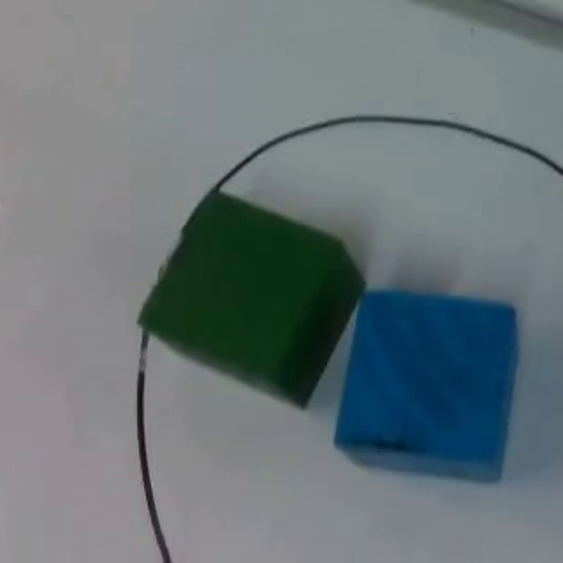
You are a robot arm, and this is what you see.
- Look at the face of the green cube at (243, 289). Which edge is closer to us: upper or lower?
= lower
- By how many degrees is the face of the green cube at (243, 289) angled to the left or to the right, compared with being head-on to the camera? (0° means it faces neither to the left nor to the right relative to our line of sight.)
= left by 15 degrees
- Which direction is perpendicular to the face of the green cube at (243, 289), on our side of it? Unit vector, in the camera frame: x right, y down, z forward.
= [-0.22, -0.27, -0.94]
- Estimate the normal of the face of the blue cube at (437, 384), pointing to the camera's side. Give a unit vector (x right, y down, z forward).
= [-0.21, -0.31, -0.93]
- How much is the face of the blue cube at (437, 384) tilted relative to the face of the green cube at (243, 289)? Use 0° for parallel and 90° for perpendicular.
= 2 degrees
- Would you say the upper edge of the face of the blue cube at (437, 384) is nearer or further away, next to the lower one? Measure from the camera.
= further away
